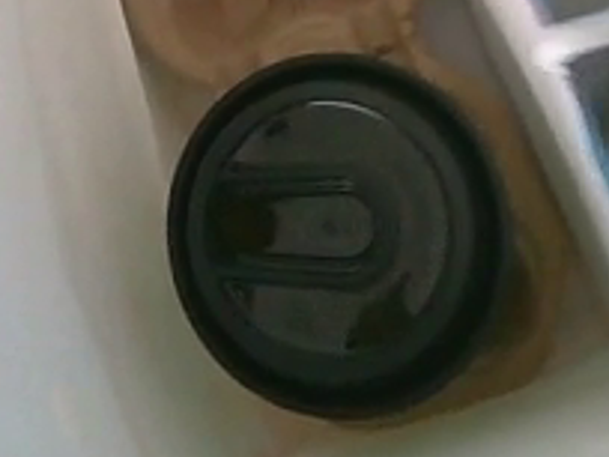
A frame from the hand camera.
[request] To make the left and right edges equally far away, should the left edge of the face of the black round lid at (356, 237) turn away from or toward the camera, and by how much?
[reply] Turn it toward the camera by 8 degrees.
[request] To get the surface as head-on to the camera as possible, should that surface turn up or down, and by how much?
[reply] Turn it up by 4 degrees.
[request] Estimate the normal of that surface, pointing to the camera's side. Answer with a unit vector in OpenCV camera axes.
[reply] x=-0.18, y=0.07, z=-0.98
